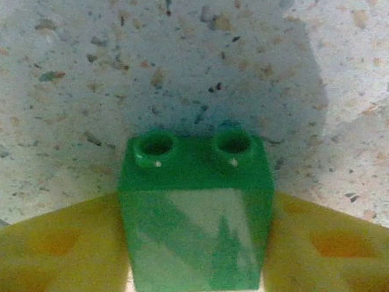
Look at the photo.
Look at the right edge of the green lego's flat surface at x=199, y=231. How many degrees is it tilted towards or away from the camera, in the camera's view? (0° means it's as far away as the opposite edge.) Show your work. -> Normal (right, down, forward): (0.03, 0.62, -0.78)
Result: 4° away
